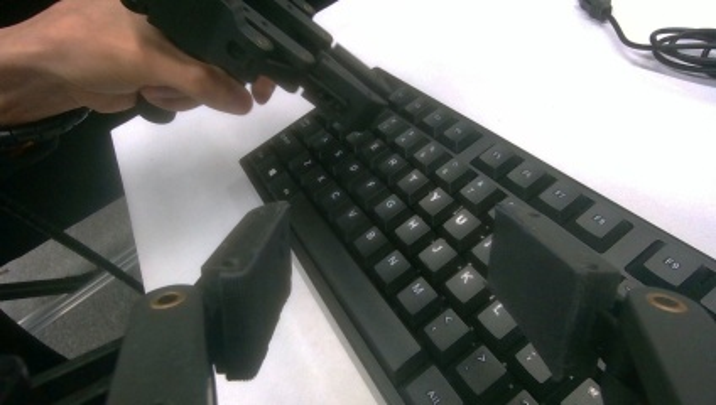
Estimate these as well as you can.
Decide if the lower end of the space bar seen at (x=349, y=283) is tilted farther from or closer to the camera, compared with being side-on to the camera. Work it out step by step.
Ends: lower (x=413, y=372); upper (x=290, y=201)
Axis, upper to lower (right, down, forward): (0.51, 0.55, -0.66)
Result: Closer to the camera.
